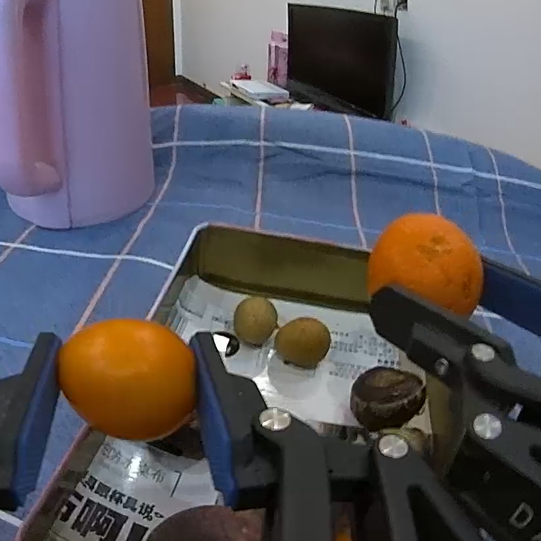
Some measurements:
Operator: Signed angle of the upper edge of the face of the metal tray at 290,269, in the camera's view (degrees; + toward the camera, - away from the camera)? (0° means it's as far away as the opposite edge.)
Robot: 37
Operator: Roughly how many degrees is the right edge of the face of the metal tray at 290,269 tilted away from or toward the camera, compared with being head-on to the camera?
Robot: Toward by 6°.
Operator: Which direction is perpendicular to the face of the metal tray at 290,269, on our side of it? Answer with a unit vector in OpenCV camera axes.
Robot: [-0.12, 0.60, -0.79]
